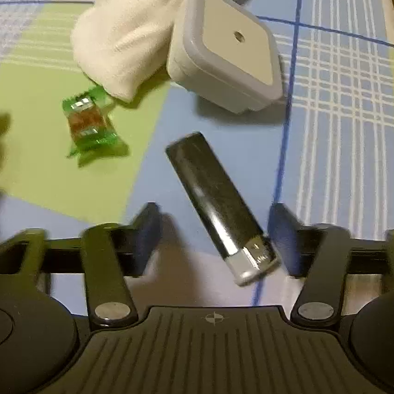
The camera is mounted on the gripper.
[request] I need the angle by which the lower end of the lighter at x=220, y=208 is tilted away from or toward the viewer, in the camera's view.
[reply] 19 degrees toward
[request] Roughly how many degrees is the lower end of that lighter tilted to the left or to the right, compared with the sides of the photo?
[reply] 31 degrees right
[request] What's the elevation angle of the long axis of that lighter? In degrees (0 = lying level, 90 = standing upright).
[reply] 2 degrees
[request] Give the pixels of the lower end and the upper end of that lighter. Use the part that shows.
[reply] x=262, y=276 and x=180, y=138
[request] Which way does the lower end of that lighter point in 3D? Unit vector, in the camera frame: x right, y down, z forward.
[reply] x=0.45, y=0.81, z=-0.37
